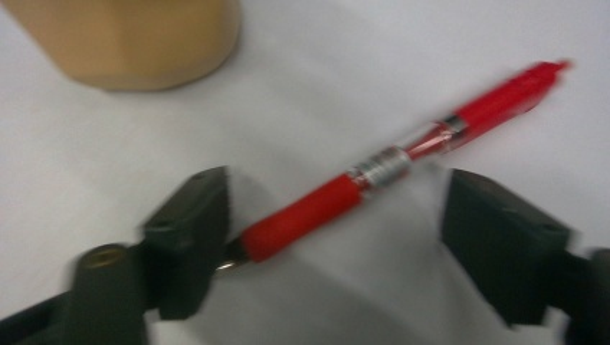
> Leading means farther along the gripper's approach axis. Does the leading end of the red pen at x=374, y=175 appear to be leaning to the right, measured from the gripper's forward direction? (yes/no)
yes
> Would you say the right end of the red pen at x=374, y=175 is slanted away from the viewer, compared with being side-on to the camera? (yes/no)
yes
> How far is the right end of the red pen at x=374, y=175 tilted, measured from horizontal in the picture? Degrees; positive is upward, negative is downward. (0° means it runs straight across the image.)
29
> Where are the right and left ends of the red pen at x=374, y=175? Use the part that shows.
x=569, y=65 and x=217, y=263
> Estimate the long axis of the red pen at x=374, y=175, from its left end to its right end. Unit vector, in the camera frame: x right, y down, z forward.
(0.87, -0.47, 0.17)
